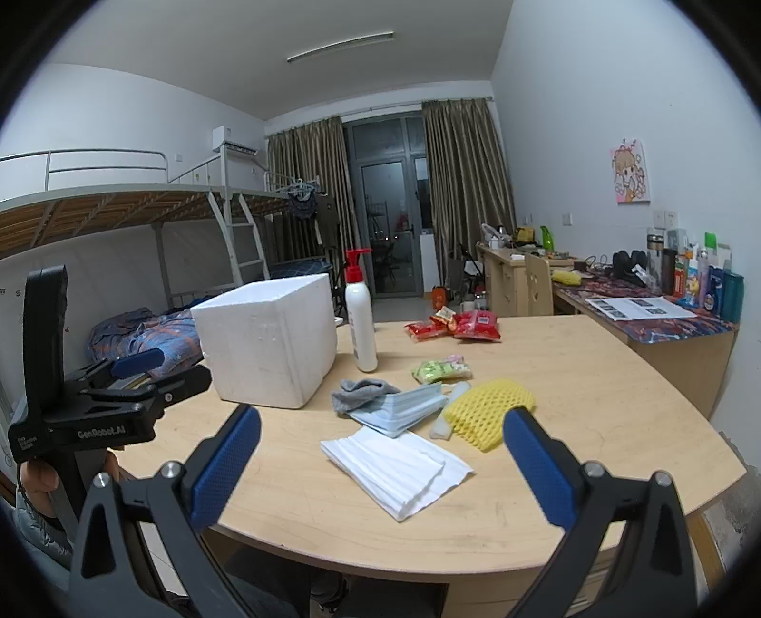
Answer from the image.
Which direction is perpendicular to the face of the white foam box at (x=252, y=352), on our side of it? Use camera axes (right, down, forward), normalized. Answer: (-0.20, 0.28, -0.94)
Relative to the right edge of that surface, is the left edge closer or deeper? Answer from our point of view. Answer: deeper
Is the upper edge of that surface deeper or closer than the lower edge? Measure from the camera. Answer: closer
